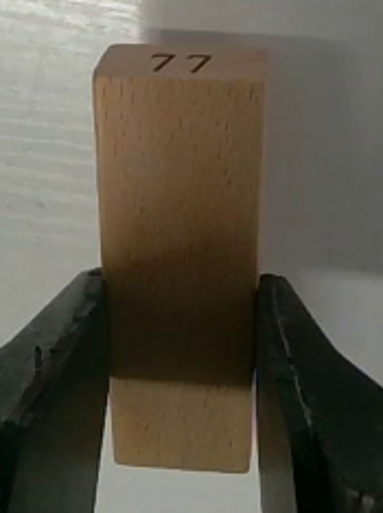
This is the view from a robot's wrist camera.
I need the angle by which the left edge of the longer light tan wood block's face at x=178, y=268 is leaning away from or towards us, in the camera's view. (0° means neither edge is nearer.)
away by 6 degrees

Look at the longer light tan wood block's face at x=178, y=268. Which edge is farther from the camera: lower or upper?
lower

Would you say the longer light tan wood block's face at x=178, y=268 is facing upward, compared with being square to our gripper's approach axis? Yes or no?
yes

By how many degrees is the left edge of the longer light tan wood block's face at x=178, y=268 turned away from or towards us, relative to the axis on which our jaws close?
away by 3 degrees

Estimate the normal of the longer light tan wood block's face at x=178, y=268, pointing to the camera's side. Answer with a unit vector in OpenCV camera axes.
[-0.08, 0.53, -0.84]

